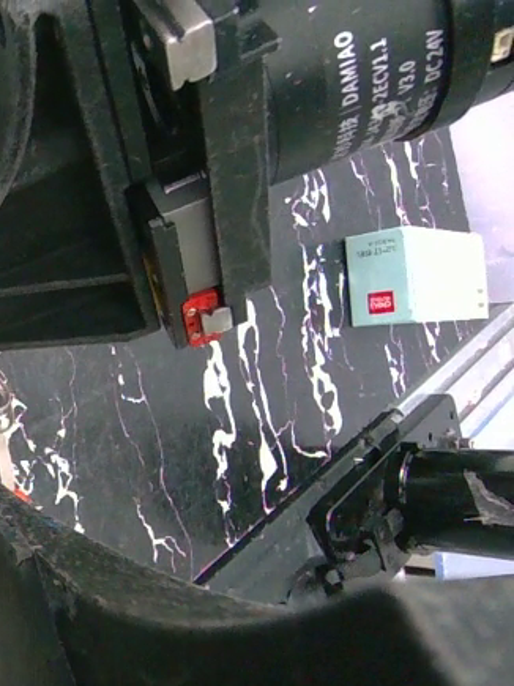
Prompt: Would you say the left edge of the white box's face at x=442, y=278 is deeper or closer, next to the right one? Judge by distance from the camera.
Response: Closer.

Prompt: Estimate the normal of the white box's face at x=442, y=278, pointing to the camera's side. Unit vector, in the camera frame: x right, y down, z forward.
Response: x=0.88, y=-0.07, z=-0.47

